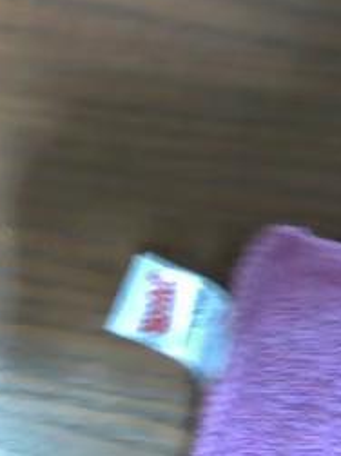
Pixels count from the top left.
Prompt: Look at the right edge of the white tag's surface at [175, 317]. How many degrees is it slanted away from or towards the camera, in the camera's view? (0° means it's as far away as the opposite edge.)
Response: 4 deg away

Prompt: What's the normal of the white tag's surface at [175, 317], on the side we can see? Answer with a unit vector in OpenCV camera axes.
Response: [0.06, -0.04, -1.00]

